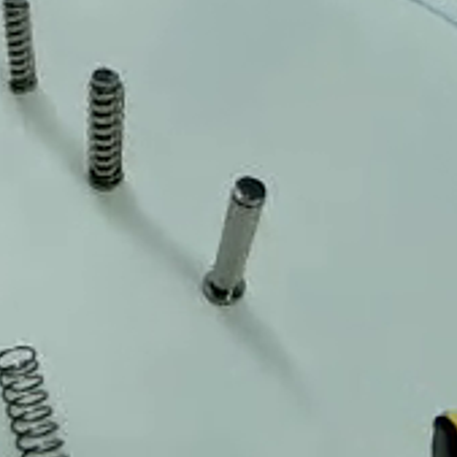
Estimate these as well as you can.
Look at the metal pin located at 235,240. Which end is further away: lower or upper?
lower
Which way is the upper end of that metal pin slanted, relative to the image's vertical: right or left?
right
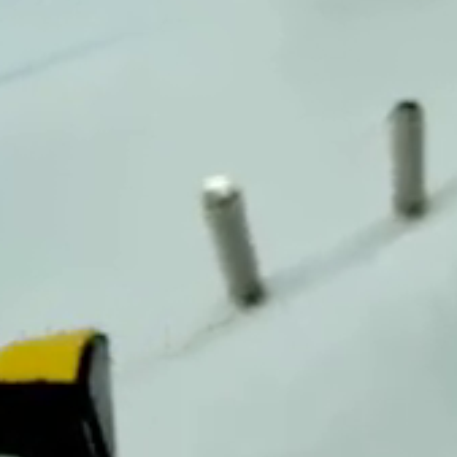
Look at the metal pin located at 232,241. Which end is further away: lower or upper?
lower
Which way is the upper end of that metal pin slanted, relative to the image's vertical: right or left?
left
